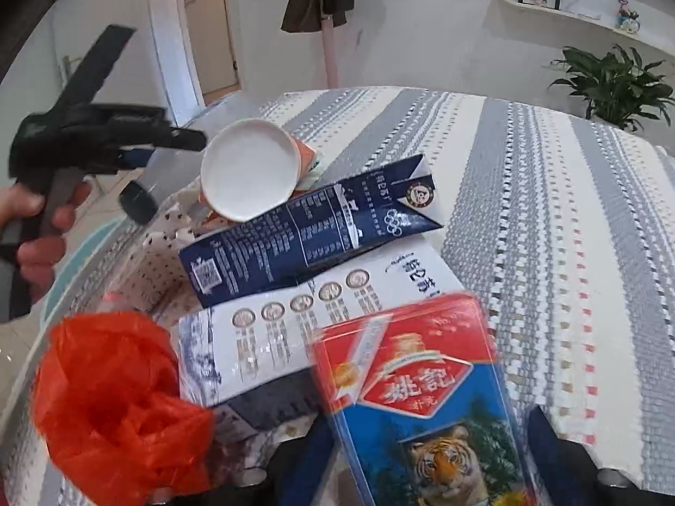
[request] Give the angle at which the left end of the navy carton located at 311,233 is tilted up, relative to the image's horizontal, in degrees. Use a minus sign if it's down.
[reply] -23
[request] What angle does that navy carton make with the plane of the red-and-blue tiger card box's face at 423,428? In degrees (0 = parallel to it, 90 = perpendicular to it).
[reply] 6 degrees.
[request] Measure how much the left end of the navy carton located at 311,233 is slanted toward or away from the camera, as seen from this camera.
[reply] Away from the camera by 8 degrees.
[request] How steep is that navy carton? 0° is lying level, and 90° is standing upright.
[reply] 8 degrees.
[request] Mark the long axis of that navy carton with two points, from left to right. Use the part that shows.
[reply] 193,292 and 436,188
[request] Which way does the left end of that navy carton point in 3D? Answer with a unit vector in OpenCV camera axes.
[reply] [-0.93, 0.37, 0.07]
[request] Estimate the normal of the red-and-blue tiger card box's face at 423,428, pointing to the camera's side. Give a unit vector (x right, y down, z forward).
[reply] [-0.11, -0.38, -0.92]
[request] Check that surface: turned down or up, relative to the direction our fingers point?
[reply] Up.
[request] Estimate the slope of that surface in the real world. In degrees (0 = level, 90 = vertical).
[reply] 25 degrees.
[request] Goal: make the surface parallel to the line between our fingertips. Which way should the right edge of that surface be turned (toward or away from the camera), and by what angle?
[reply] Turn it toward the camera by 10 degrees.
